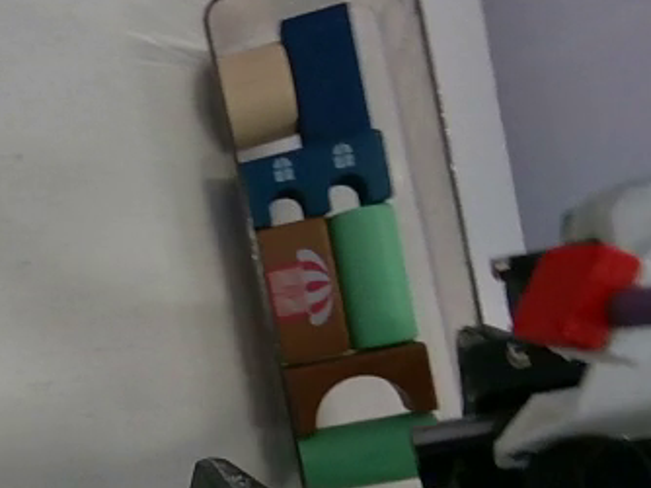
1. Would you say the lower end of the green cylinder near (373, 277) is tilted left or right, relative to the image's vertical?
right
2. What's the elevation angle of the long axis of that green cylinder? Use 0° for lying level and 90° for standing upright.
1 degree
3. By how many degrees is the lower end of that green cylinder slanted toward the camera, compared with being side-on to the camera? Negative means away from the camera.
0
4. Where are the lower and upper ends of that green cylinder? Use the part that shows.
(385, 346) and (360, 208)
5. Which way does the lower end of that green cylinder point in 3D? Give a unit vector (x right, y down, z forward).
[0.20, 0.98, -0.05]
